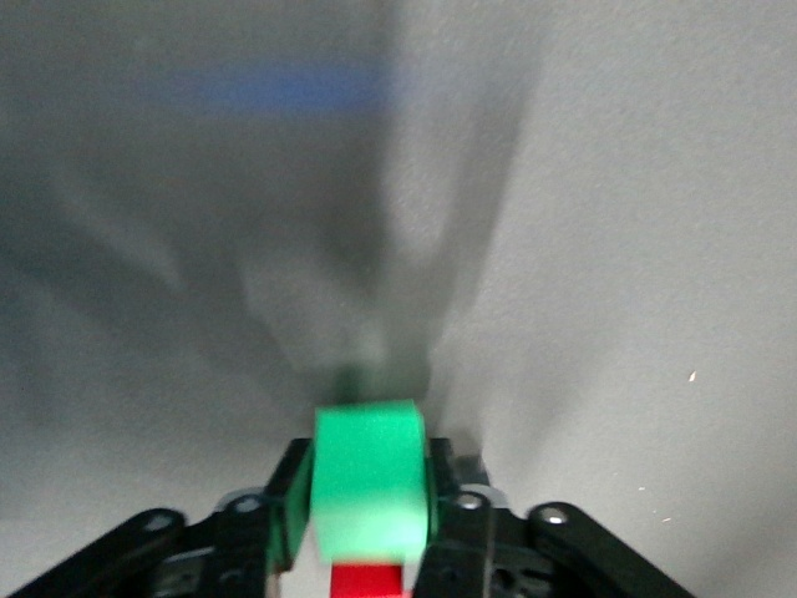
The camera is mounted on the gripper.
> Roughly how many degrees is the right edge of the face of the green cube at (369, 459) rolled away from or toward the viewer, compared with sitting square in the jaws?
3 degrees away from the viewer
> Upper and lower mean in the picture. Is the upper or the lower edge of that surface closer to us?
the lower edge
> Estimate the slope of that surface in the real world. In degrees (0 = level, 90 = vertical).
88 degrees
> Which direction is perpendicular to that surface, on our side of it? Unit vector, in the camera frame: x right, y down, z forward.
(0.03, -0.81, -0.59)
